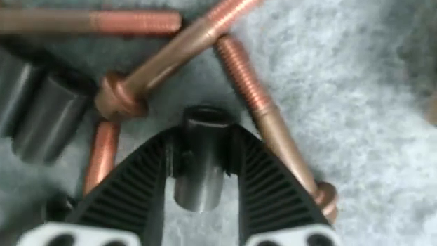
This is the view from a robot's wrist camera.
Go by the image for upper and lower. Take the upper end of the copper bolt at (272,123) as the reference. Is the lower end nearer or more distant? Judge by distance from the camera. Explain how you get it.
Ends: lower (331,222); upper (221,37)
Axis, upper to lower (right, down, forward): x=0.52, y=0.81, z=0.27
Result: More distant.
